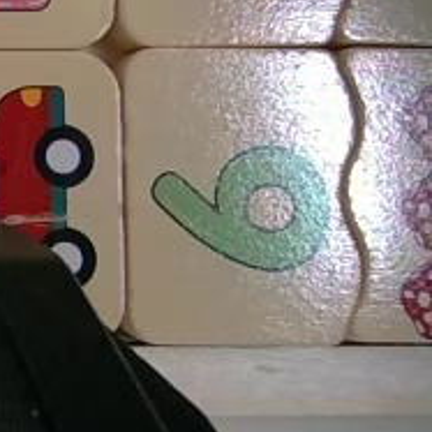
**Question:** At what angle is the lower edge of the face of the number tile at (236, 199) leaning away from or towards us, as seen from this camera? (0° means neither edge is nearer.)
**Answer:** 1° towards us.

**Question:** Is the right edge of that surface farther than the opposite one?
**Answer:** Yes.

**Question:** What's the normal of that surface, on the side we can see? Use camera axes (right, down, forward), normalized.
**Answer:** x=0.50, y=0.00, z=-0.86

